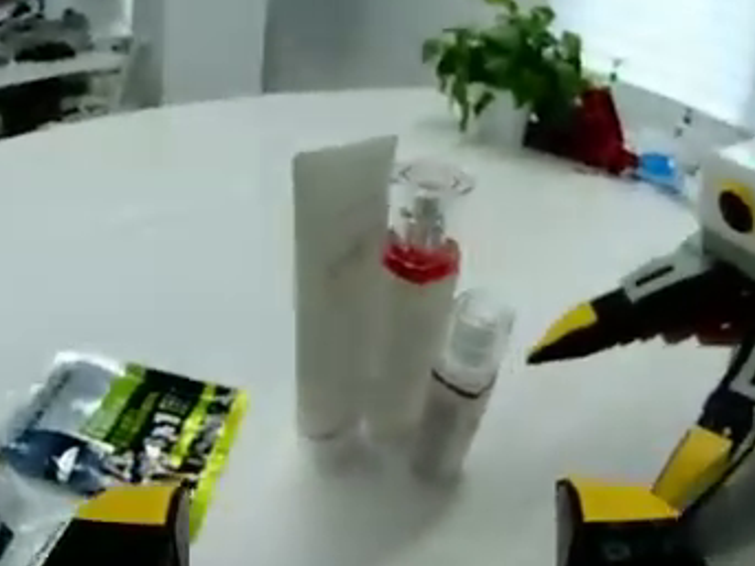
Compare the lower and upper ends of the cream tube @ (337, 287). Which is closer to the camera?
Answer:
Upper.
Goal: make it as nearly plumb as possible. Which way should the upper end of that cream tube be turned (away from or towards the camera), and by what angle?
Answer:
Turn it towards the camera by 3 deg.
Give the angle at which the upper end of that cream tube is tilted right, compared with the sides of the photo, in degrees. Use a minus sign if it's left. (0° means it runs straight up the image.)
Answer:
4
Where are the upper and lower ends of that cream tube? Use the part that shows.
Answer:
(348, 133) and (328, 442)
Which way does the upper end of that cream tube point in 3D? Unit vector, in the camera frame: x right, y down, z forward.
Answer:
[0.10, -0.87, -0.49]
